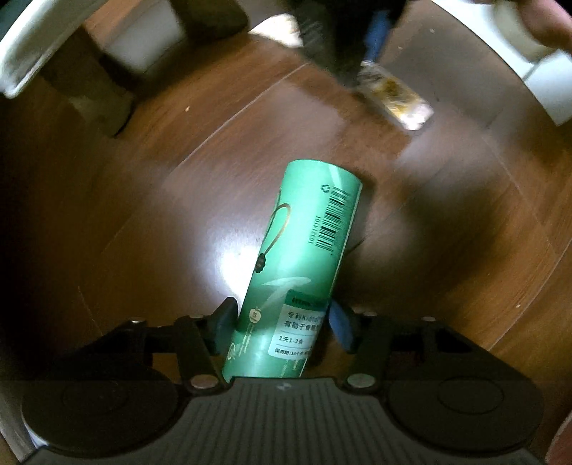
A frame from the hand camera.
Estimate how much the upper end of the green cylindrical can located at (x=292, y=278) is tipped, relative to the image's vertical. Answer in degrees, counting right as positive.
19

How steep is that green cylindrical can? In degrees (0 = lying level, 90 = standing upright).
4 deg

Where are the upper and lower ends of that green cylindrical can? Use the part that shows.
(x=329, y=163) and (x=252, y=391)

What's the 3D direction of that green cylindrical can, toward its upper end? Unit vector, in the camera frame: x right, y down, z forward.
x=0.32, y=-0.94, z=0.09

